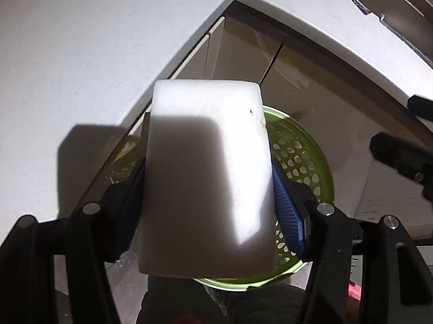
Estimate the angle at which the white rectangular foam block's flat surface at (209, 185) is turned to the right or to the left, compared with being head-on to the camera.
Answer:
2 degrees right
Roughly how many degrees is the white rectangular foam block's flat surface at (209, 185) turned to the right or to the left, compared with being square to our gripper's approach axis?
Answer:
1 degree right
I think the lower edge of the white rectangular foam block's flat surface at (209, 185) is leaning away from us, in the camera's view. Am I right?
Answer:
nope
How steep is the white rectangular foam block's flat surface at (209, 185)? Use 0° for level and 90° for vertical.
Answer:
6 degrees
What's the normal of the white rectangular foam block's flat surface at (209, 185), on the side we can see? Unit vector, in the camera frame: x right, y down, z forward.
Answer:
(0.07, -0.29, -0.96)
